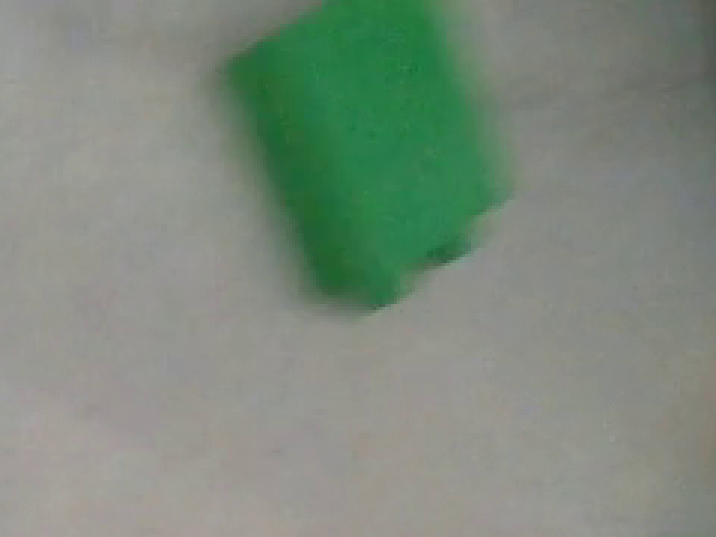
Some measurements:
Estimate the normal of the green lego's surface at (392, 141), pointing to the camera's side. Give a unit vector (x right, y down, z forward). x=0.62, y=-0.15, z=-0.77
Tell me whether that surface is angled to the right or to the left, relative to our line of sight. Right
